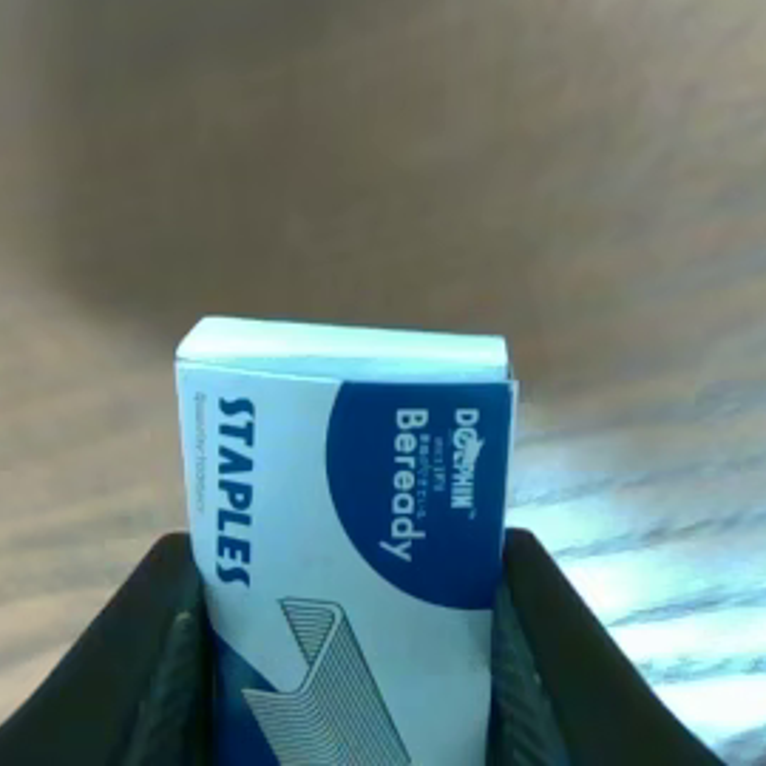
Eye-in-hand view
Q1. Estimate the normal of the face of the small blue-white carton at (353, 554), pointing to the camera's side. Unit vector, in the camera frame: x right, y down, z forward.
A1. (0.01, 0.30, -0.95)

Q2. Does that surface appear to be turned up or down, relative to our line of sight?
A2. Down

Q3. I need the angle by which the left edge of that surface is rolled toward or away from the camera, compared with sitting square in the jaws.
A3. Away by 2°

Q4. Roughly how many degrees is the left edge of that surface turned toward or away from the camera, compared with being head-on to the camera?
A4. Away by 2°

